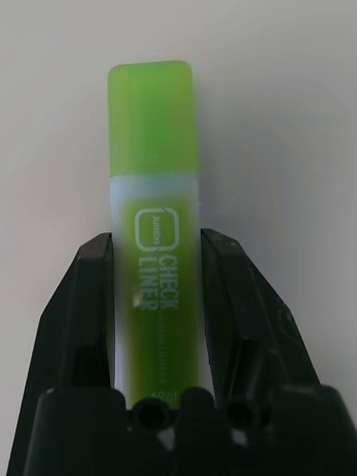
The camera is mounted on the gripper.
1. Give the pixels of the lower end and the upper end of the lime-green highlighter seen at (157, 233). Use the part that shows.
(164, 405) and (149, 62)
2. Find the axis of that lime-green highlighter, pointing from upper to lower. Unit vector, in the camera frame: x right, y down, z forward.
(0.05, 1.00, -0.07)
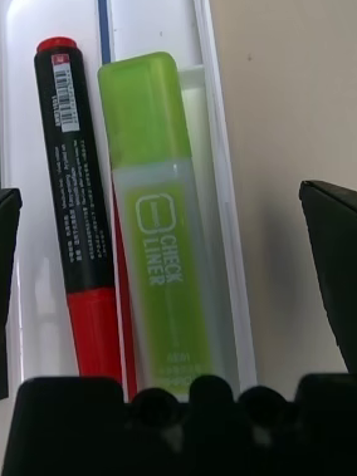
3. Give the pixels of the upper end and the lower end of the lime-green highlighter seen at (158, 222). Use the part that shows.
(131, 57) and (186, 396)
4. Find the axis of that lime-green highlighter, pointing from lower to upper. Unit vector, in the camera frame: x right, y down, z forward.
(-0.15, -0.99, -0.05)
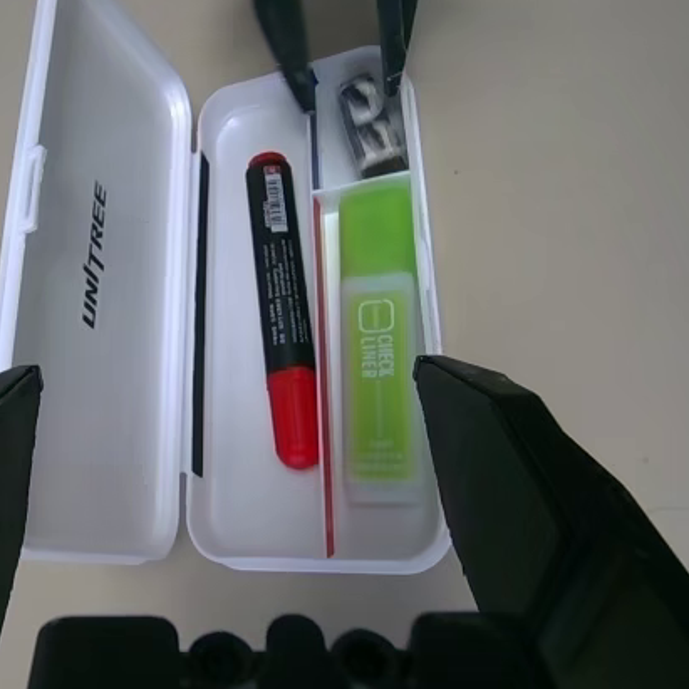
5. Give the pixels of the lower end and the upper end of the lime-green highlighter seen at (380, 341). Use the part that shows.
(381, 503) and (377, 177)
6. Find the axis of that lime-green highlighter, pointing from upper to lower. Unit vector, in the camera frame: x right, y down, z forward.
(0.00, 0.95, -0.30)
